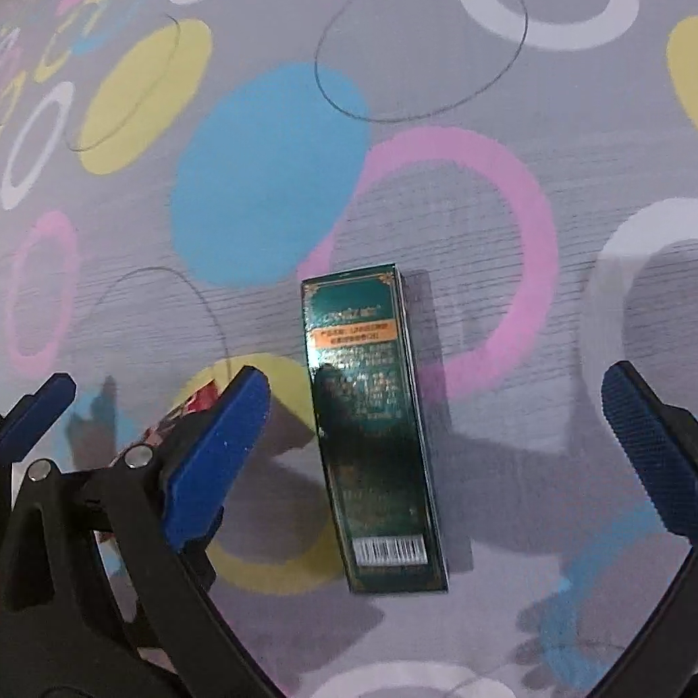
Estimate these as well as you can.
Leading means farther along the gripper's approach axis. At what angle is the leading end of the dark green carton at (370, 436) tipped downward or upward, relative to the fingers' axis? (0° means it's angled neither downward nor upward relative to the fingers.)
up by 60°
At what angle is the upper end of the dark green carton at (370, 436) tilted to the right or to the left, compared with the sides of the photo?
left by 8°
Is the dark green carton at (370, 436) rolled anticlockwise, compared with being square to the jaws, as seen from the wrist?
yes
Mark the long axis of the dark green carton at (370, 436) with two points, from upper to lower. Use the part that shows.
(352, 267) and (399, 599)
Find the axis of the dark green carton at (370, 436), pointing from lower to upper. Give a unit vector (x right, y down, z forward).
x=-0.09, y=-0.99, z=0.06
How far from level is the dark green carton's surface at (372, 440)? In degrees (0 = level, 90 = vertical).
1°
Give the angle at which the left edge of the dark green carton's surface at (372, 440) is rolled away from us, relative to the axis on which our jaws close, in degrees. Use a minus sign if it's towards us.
5
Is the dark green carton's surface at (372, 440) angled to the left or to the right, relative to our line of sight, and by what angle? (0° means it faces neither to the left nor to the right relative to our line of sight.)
left by 14°
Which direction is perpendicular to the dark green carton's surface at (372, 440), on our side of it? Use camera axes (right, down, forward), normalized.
x=-0.29, y=-0.03, z=-0.96
